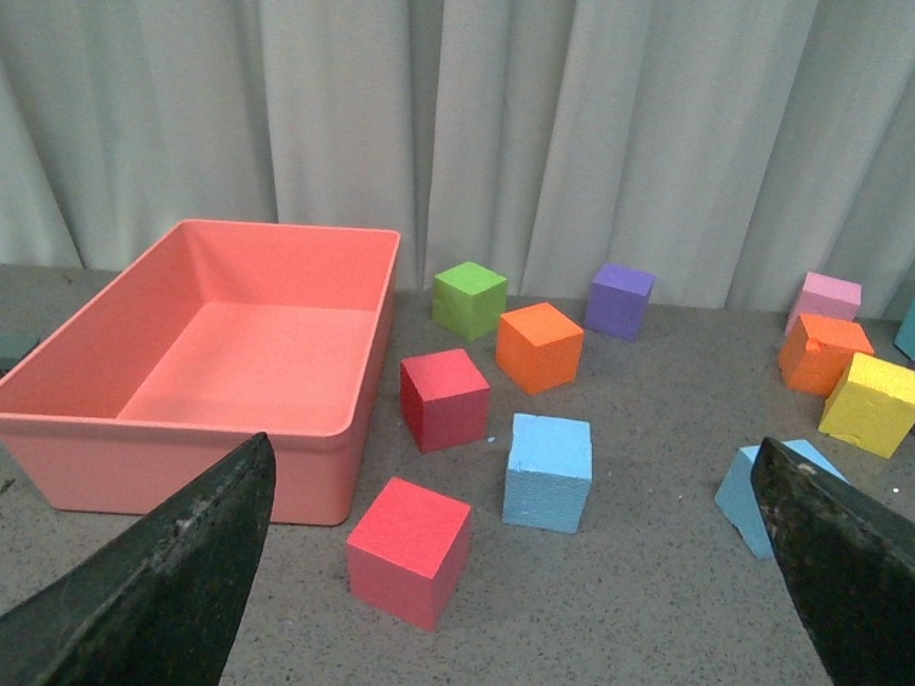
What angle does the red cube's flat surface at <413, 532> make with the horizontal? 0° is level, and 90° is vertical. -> 2°
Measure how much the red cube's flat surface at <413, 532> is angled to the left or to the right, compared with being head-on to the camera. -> 0°
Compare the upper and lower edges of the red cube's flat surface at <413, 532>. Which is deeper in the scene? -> The upper edge
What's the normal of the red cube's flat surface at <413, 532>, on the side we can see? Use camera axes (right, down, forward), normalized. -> [0.05, -0.81, -0.58]
